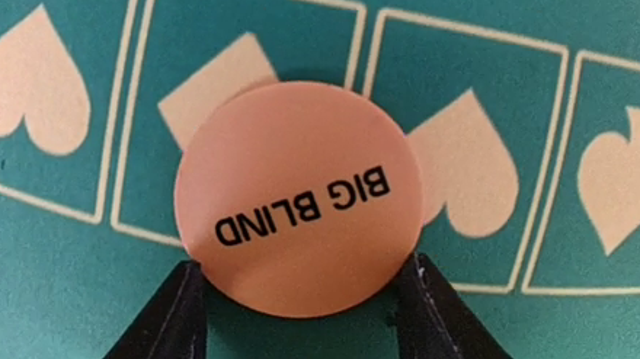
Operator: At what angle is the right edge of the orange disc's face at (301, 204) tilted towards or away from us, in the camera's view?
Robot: 3 degrees towards us
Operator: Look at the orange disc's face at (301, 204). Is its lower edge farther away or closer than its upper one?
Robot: Farther away
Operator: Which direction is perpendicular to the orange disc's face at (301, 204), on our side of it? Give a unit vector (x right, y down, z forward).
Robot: x=-0.01, y=0.24, z=-0.97
